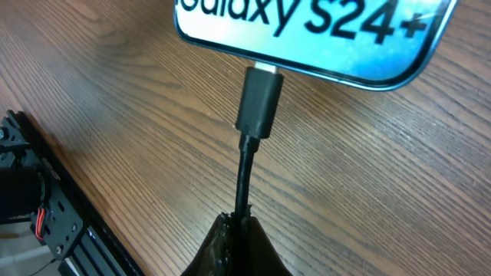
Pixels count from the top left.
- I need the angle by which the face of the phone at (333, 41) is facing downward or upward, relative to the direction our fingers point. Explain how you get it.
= Normal (right, down, forward): (-0.54, 0.22, -0.81)
Fingers: (0.00, -0.42, 0.91)
Result: upward by 9°
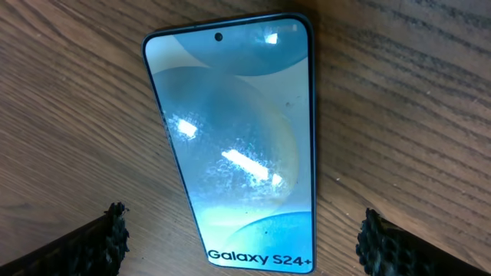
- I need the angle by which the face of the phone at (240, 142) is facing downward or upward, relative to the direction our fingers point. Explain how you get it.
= Normal (right, down, forward): (-0.19, 0.47, -0.86)
Fingers: (0.01, -0.44, 0.90)
Result: downward by 3°
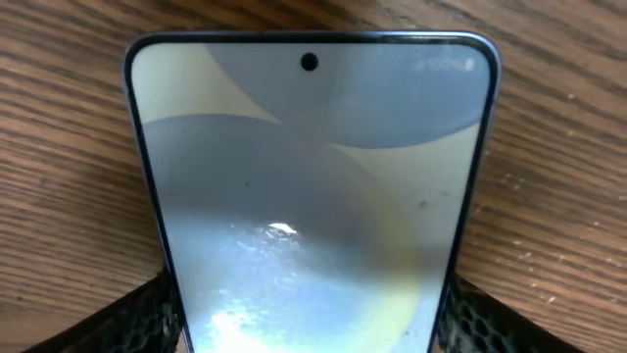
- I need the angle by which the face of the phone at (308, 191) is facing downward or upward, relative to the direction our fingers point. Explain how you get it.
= Normal (right, down, forward): (-0.03, 0.42, -0.91)
Fingers: (0.01, -0.44, 0.90)
Result: upward by 1°
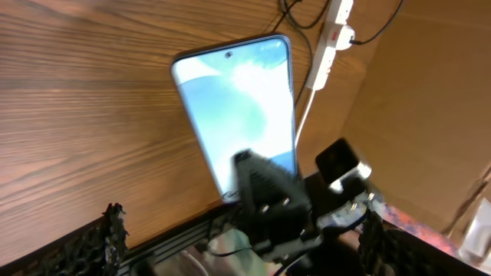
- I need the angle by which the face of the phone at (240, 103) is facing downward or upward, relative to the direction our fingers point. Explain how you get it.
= Normal (right, down, forward): (0.16, 0.65, -0.74)
Fingers: (0.01, -0.44, 0.90)
Result: downward by 15°
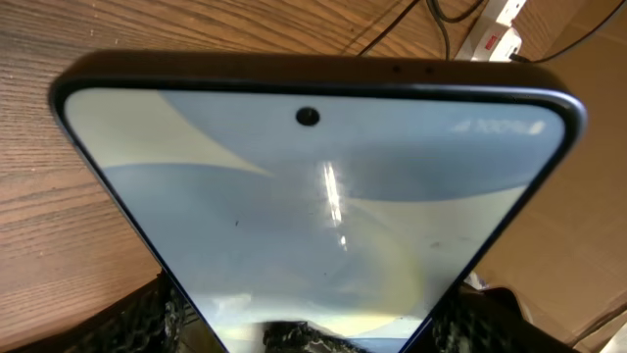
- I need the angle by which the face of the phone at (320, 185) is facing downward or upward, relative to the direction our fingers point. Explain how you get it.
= Normal (right, down, forward): (-0.04, 0.67, -0.74)
Fingers: (0.01, -0.44, 0.90)
Result: downward by 16°
